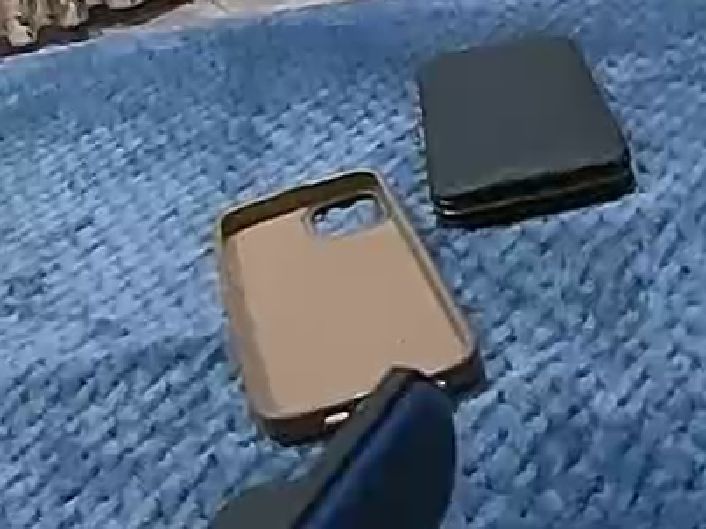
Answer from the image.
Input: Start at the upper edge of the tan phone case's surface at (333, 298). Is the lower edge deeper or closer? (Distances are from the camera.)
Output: closer
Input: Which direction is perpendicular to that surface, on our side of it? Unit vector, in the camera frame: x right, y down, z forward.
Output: (-0.21, -0.85, -0.48)
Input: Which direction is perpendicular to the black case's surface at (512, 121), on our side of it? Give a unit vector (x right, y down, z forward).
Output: (-0.25, -0.84, -0.49)
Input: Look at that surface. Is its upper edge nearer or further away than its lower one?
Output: further away
